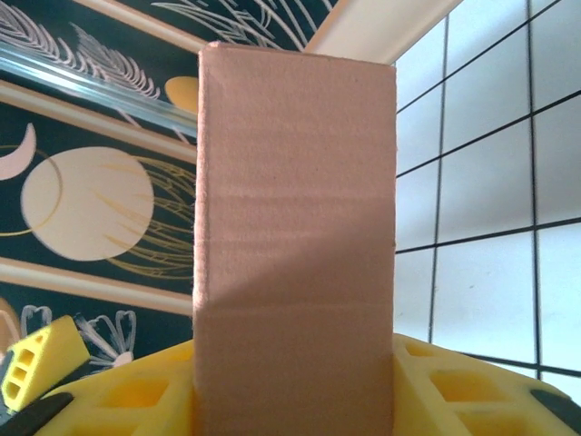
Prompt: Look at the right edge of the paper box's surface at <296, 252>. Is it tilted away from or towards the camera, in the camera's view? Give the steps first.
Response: Normal (right, down, forward): [0.17, -0.02, -0.98]
Result: away from the camera

